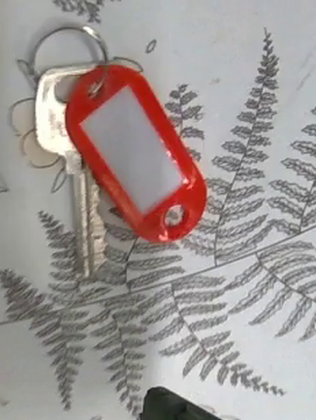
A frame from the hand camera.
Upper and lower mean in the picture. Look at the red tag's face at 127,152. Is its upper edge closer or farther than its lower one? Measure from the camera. Closer
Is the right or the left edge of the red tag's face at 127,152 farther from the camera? Right
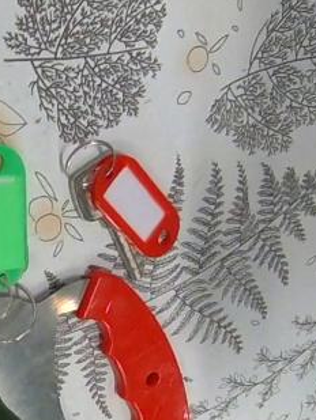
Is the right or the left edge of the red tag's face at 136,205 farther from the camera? Right
